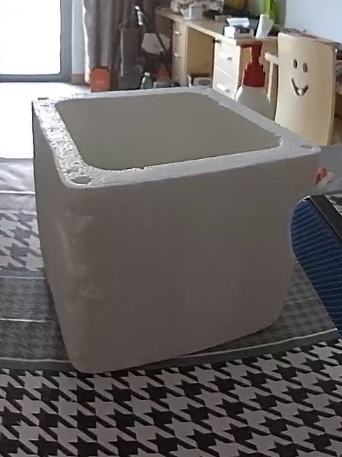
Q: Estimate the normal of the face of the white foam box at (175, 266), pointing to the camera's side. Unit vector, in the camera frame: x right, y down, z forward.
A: x=0.40, y=0.52, z=-0.75
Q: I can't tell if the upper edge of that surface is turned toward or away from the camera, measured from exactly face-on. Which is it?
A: toward the camera
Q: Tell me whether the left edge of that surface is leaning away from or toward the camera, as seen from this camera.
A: toward the camera
